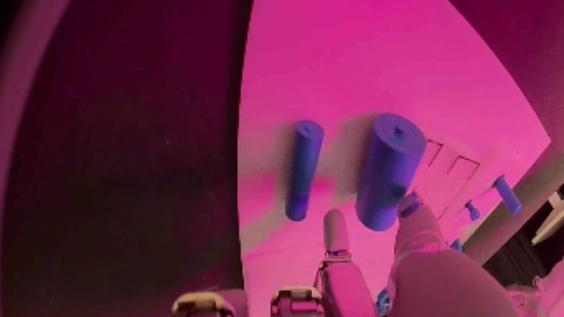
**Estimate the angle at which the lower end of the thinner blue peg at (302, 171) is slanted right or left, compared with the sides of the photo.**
11° left

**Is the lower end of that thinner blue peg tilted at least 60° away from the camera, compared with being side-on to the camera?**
no

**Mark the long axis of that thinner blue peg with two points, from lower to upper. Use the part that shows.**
(294, 220) and (312, 121)

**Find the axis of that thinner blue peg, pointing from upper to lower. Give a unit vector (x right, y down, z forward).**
(-0.12, 0.81, 0.57)

